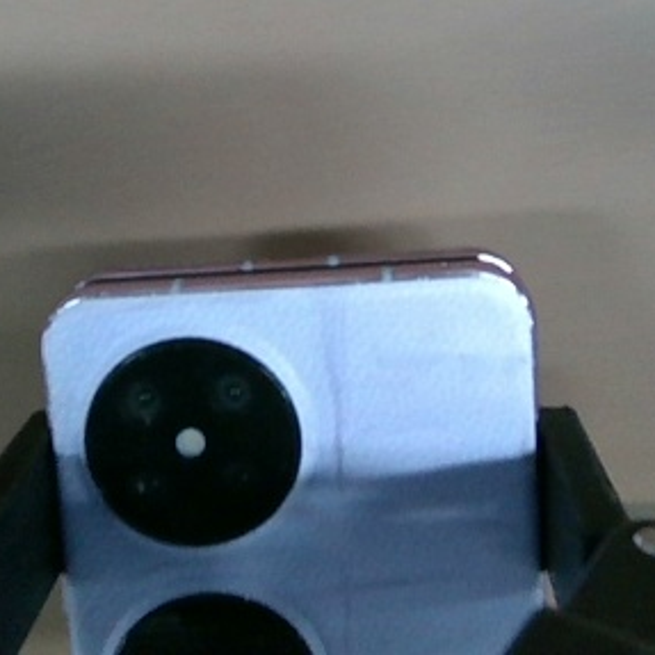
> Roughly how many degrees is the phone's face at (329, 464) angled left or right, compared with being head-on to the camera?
Right by 2°.
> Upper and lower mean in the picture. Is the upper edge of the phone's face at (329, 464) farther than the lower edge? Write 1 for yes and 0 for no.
0
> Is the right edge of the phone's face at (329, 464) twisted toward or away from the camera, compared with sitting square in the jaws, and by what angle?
Away by 3°.
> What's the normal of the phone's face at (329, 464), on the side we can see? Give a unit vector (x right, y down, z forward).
[0.03, 0.34, -0.94]
